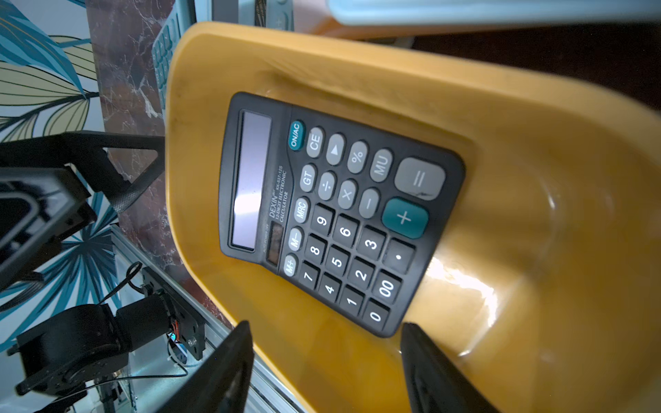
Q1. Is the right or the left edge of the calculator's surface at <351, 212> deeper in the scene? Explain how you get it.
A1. Normal (right, down, forward): [-0.41, 0.23, -0.88]
Result: left

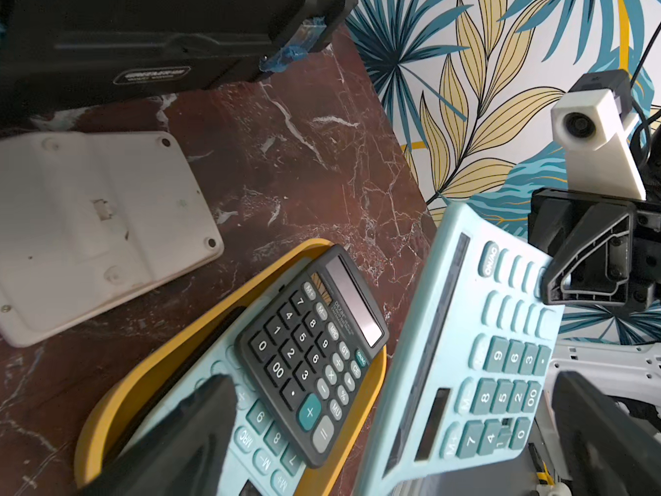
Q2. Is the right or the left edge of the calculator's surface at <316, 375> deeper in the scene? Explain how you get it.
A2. Normal (right, down, forward): [0.73, -0.31, -0.61]
Result: right

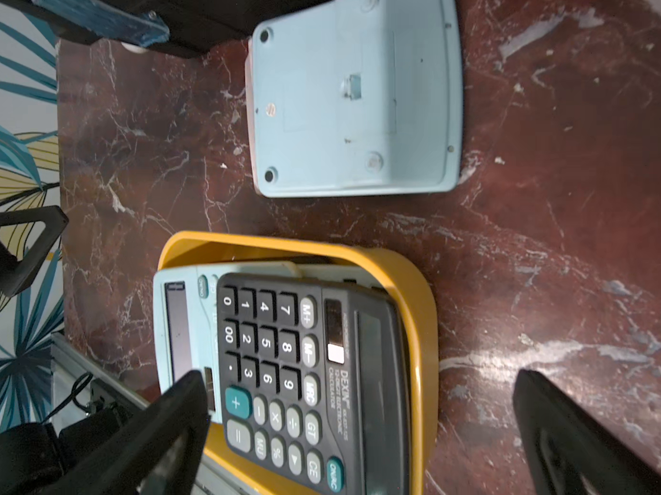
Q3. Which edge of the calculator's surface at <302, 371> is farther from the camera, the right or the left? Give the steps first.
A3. Normal (right, down, forward): [-0.54, 0.13, -0.83]
Result: left

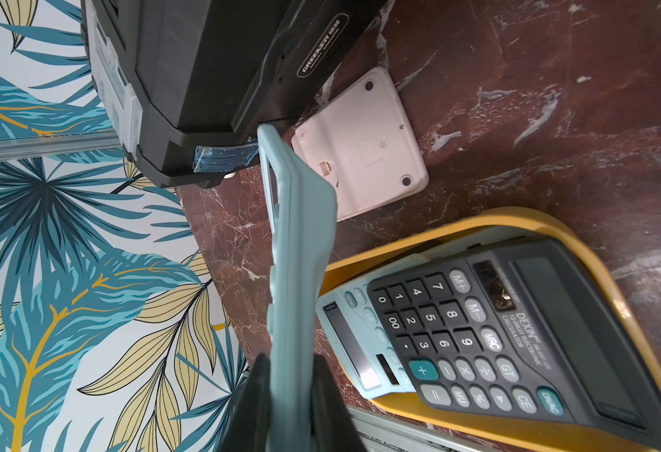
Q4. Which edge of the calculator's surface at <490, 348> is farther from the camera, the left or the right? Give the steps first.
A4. Normal (right, down, forward): [-0.55, 0.28, -0.79]
Result: left

